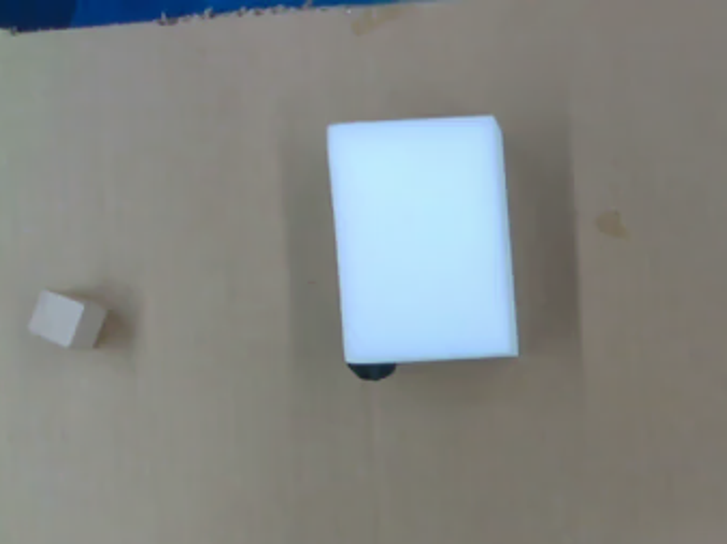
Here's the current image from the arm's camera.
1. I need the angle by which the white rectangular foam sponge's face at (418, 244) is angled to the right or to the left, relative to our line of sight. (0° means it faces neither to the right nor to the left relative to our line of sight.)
8 degrees left
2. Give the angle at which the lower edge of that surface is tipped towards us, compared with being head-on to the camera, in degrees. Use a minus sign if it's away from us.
8
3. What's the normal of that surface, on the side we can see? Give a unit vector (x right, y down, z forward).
x=-0.19, y=-0.11, z=-0.98
